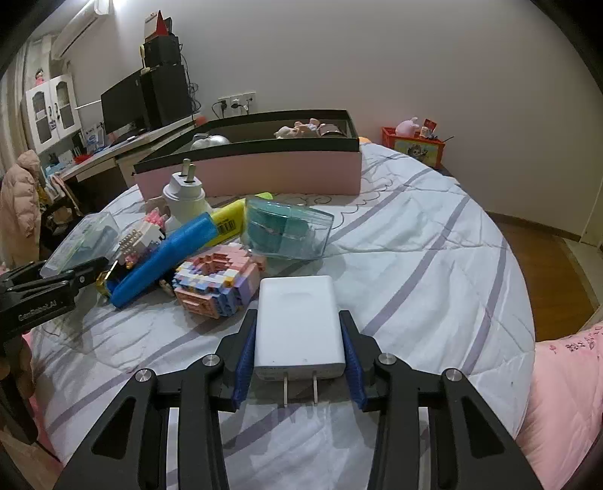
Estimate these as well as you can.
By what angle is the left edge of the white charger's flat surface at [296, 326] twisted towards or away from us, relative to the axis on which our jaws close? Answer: 3 degrees away.
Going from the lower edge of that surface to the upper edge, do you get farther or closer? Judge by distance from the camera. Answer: Farther.
